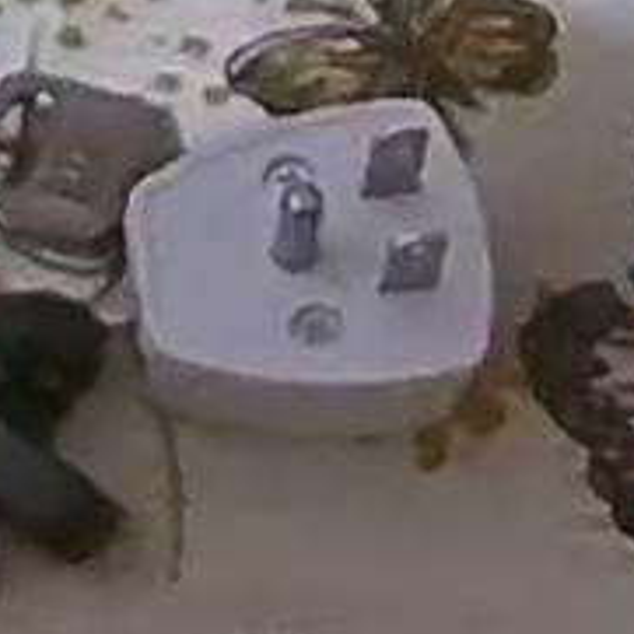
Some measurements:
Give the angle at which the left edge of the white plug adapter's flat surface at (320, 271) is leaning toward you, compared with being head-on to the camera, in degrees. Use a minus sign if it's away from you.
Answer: -5
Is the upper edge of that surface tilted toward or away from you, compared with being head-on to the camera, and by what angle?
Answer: 8° away.
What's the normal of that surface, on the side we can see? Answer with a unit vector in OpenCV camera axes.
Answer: [-0.09, -0.12, -0.99]
